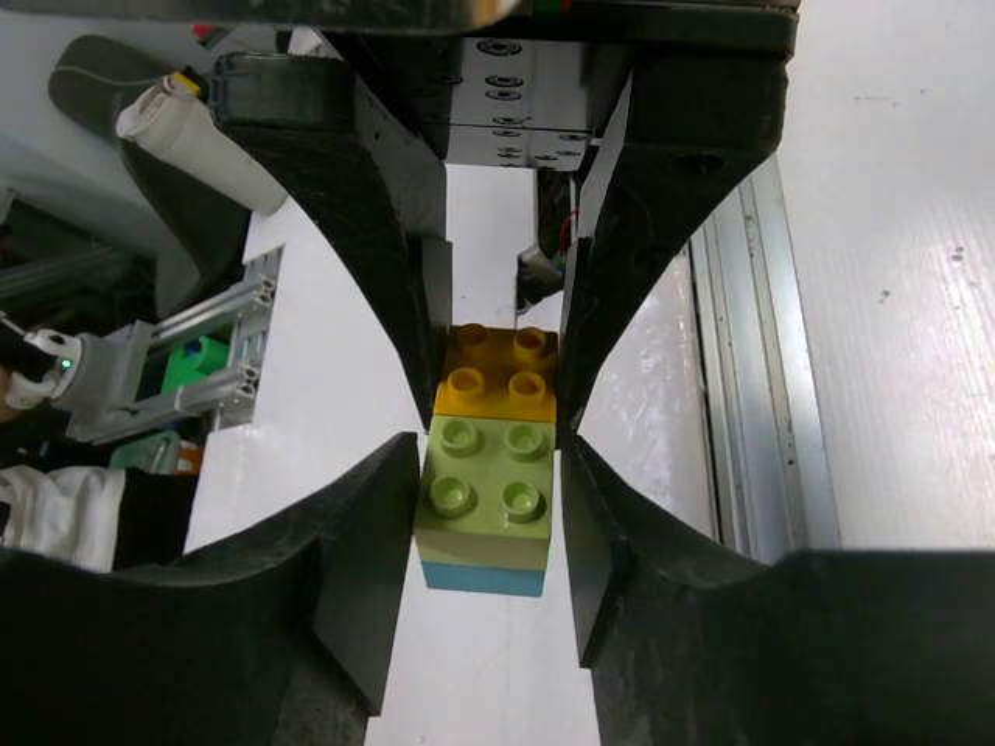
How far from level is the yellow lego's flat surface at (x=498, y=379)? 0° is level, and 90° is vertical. 38 degrees
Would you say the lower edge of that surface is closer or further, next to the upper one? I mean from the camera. Closer
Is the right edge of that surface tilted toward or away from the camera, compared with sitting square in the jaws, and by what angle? 1 degree away
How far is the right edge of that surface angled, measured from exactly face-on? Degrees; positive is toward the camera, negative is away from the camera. 1
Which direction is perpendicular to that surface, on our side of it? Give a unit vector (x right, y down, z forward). x=-0.01, y=-0.62, z=-0.78
